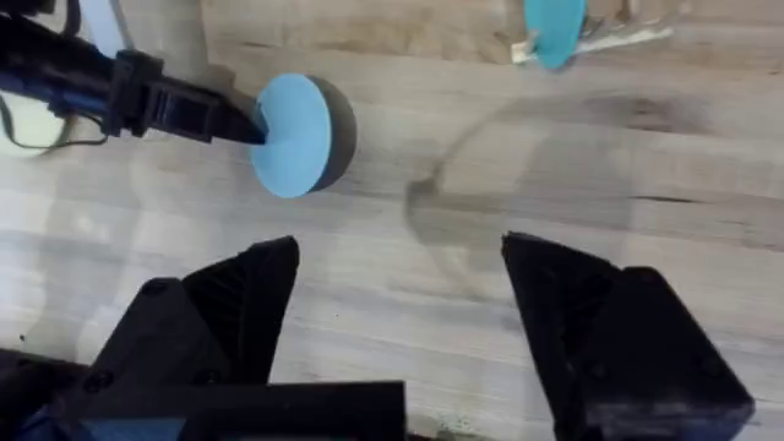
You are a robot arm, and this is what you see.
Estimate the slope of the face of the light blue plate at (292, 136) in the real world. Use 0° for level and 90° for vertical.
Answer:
23 degrees
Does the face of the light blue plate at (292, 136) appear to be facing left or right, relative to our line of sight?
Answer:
left
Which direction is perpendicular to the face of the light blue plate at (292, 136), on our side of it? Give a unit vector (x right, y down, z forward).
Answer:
x=-0.55, y=0.09, z=-0.83
